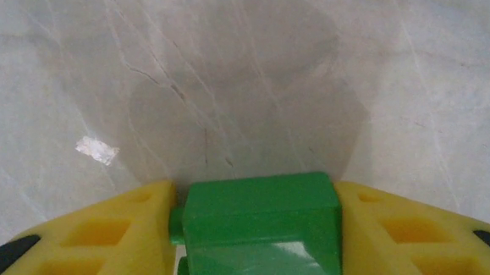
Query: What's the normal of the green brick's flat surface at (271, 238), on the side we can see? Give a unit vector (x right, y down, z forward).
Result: (-0.04, 0.43, -0.90)
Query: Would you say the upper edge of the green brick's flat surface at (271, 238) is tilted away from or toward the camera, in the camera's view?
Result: toward
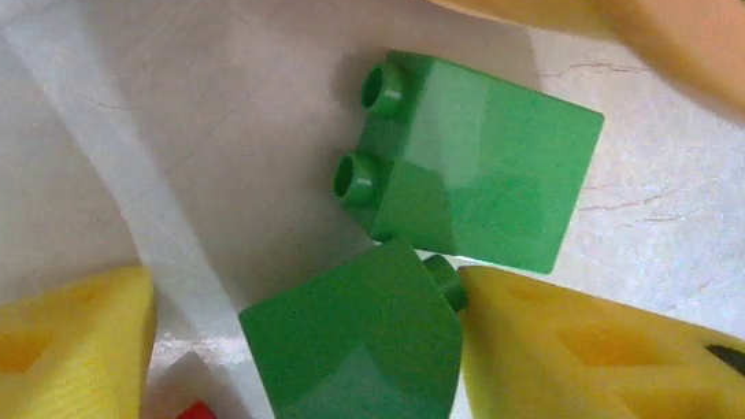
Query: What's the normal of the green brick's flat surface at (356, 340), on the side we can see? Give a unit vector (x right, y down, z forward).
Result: (0.01, -0.49, -0.87)
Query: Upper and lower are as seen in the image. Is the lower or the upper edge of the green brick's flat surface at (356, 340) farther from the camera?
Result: upper
